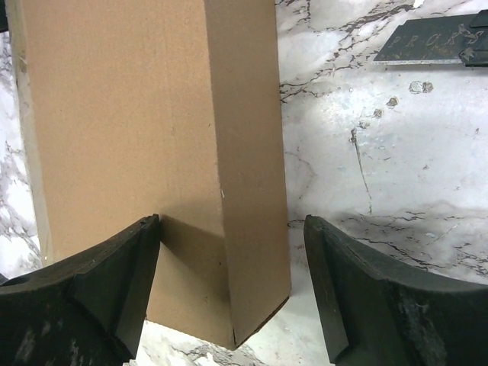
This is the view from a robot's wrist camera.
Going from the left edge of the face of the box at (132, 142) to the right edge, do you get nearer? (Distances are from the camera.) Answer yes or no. yes
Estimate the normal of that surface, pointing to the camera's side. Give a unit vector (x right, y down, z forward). (-0.56, 0.11, -0.82)
